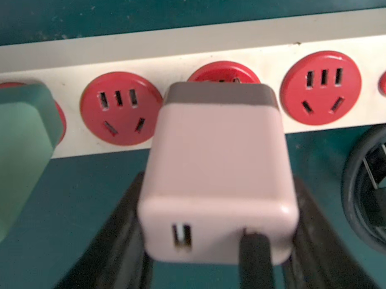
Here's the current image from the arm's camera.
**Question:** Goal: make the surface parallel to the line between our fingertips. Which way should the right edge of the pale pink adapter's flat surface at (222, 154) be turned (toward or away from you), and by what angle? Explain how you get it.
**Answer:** Normal (right, down, forward): (-0.05, -0.65, -0.76)
Line between the fingertips: (1.00, 0.01, -0.09)
Result: 0 degrees.

